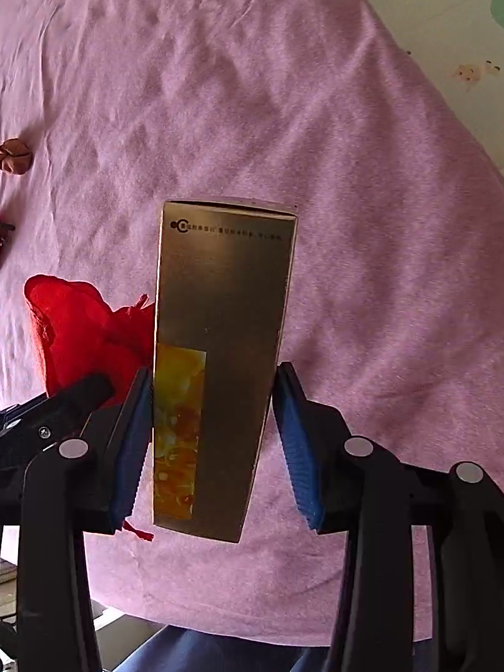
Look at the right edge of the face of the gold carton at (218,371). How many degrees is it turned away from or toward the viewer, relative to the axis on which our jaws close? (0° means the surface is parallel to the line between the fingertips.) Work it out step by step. Normal (right, down, forward): (-0.11, 0.38, -0.92)
Line between the fingertips: (0.99, 0.00, 0.11)
Result: Toward the viewer by 12°.
